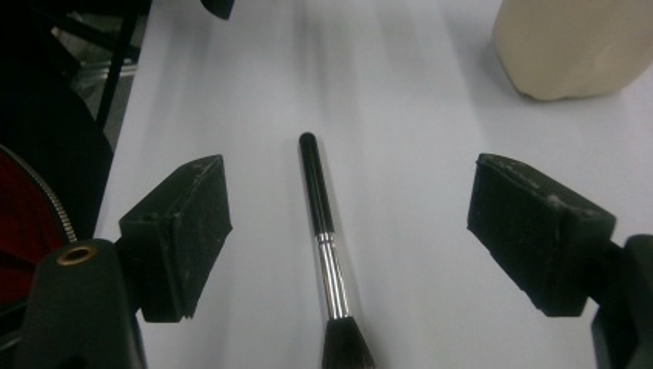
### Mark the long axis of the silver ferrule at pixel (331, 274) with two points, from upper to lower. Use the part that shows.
(324, 232) and (339, 317)

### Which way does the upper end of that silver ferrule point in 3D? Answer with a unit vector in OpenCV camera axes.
[-0.17, -0.86, 0.48]

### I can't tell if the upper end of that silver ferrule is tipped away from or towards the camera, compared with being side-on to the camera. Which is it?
away

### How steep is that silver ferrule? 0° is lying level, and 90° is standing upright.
0 degrees

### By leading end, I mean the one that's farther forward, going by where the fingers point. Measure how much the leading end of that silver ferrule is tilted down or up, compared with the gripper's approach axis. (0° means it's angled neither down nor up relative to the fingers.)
43 degrees up

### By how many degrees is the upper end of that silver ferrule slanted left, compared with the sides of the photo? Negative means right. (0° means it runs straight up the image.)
10

